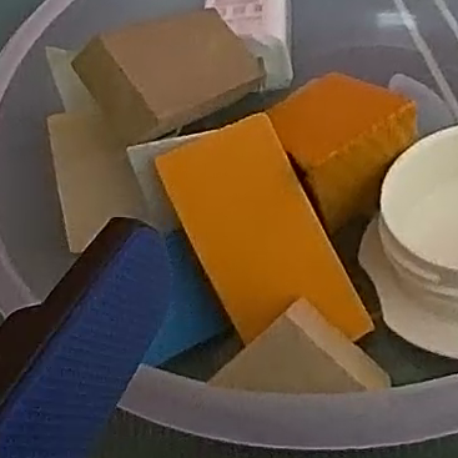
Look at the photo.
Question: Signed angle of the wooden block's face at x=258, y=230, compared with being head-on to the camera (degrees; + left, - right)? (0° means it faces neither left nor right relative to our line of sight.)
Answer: 0

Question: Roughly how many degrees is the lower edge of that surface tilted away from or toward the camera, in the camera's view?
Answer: Away from the camera by 4°.

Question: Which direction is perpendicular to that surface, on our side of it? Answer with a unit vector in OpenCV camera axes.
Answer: (-0.04, 0.06, -1.00)

